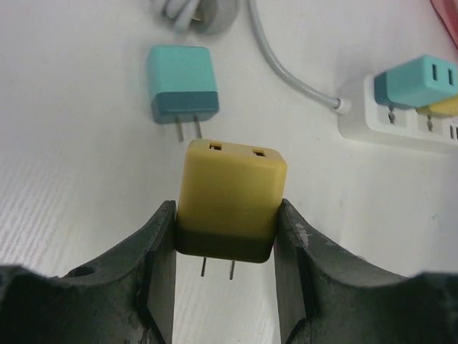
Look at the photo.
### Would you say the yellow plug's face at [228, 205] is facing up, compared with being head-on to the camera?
No.

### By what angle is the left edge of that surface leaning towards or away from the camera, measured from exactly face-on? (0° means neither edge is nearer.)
2 degrees towards the camera.

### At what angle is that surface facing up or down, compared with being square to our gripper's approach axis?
39 degrees up.

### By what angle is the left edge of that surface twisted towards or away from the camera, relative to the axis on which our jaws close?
2 degrees towards the camera.

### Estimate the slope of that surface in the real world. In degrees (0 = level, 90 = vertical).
28 degrees.

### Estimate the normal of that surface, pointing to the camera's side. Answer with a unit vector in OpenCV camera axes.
x=0.03, y=0.21, z=-0.98

